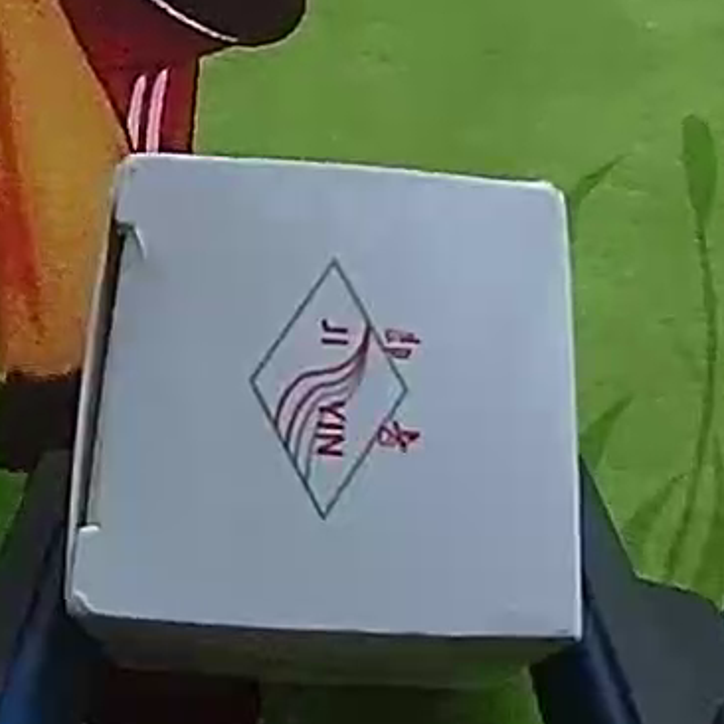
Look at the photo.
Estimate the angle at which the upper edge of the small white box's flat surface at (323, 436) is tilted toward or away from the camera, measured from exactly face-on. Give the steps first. Normal (right, down, forward): [0.14, -0.31, -0.94]
Result: Away by 15 degrees
